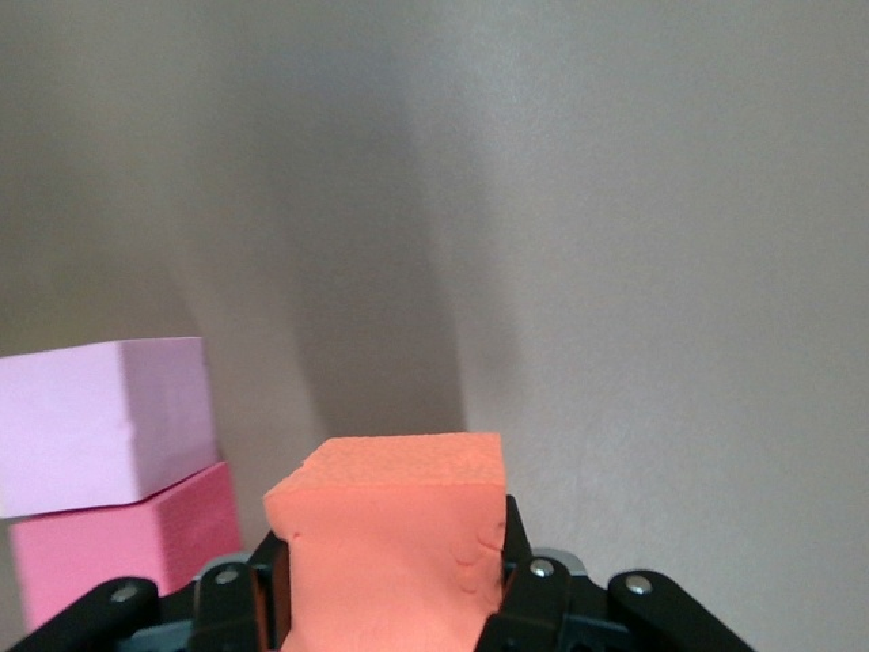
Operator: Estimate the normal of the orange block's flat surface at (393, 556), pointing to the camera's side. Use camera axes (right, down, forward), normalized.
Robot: x=-0.02, y=0.07, z=-1.00
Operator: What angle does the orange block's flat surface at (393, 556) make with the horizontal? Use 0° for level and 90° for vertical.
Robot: 6 degrees
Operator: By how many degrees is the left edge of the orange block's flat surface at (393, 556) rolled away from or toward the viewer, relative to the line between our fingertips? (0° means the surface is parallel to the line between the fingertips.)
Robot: away by 2 degrees
